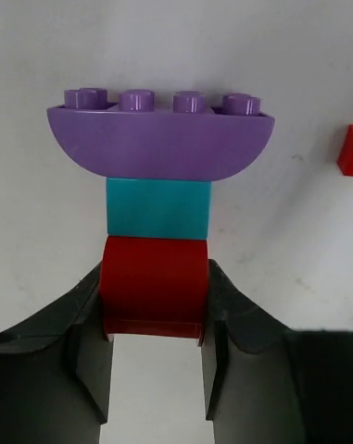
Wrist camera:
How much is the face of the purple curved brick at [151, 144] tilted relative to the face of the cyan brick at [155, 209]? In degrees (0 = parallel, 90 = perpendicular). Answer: 3°
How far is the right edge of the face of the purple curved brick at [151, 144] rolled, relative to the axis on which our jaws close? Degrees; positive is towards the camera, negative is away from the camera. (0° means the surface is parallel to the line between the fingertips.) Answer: 2
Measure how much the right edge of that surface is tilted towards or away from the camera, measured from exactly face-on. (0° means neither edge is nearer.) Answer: towards the camera by 5°
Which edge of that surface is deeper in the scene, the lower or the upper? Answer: the lower edge
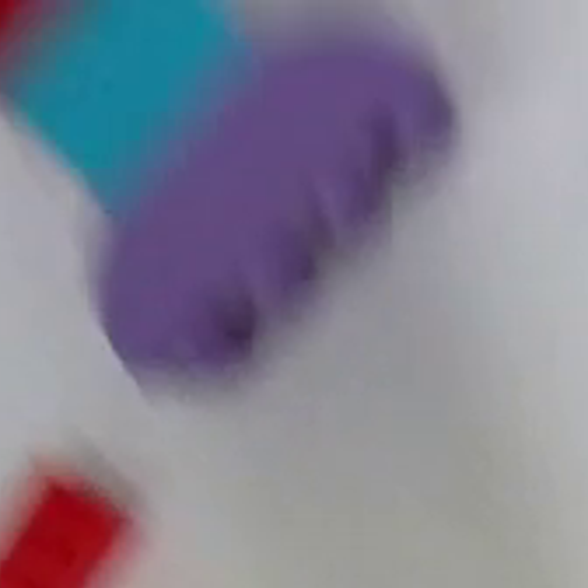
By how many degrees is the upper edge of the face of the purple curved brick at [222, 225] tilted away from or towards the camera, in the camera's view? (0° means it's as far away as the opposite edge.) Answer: away from the camera by 2°
